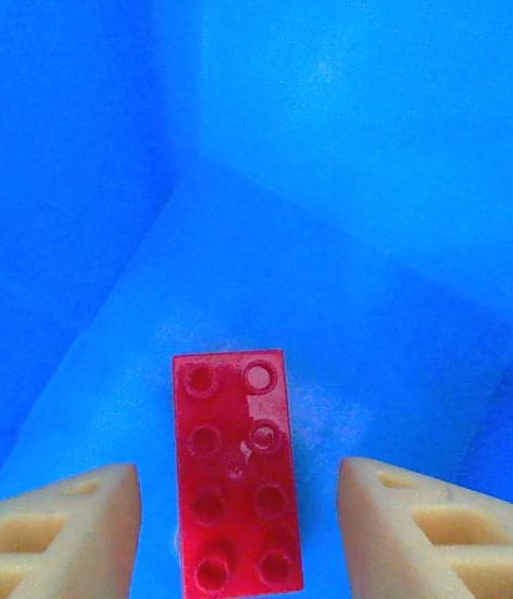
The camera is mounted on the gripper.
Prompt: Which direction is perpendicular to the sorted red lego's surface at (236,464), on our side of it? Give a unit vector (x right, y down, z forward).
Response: (0.11, -0.19, -0.98)

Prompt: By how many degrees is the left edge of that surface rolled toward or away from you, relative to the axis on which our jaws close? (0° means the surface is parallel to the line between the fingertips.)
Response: 4° toward

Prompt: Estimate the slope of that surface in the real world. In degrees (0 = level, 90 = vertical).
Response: 1°

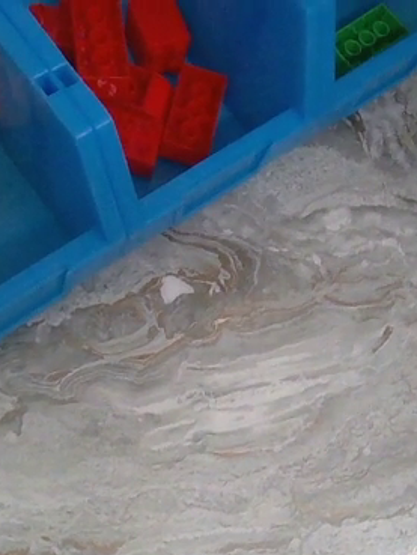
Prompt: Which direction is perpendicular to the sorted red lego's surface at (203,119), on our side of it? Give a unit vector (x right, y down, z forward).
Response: (0.25, -0.28, -0.93)

